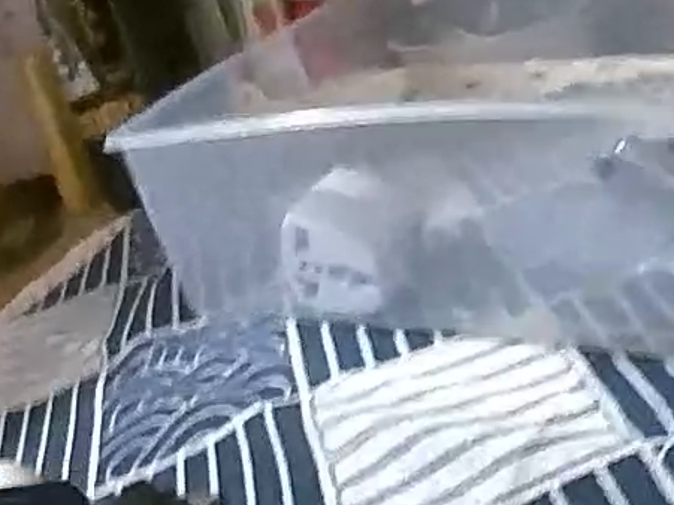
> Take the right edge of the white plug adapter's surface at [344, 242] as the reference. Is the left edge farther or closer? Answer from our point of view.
farther
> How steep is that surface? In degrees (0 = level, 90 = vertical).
87°
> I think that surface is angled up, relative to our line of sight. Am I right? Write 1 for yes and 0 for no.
0
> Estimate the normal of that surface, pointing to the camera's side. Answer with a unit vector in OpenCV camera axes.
[-0.52, 0.58, -0.63]
